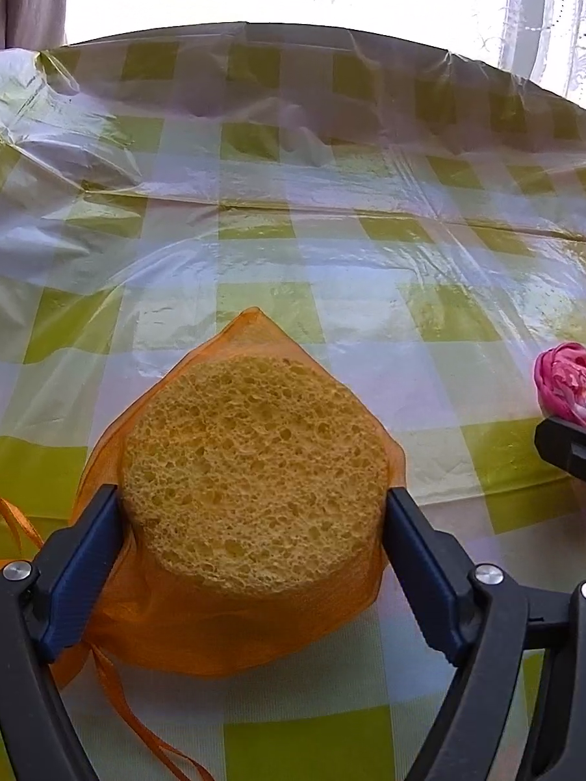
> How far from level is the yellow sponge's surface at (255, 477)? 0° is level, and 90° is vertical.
6°.
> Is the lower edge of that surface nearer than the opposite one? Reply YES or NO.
YES
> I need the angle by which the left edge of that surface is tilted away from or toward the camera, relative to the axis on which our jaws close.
2° toward.
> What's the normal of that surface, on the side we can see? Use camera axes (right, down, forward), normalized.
(0.14, -0.55, -0.82)
